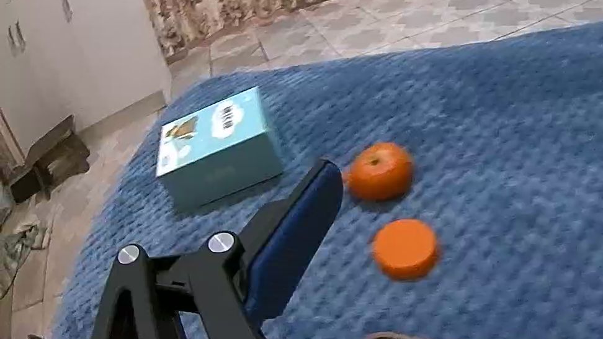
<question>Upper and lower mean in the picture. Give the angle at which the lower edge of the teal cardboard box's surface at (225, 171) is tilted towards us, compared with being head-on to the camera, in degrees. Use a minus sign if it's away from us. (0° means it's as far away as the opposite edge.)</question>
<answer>-38</answer>
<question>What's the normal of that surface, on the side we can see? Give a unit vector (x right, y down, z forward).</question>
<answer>[0.18, 0.60, -0.78]</answer>
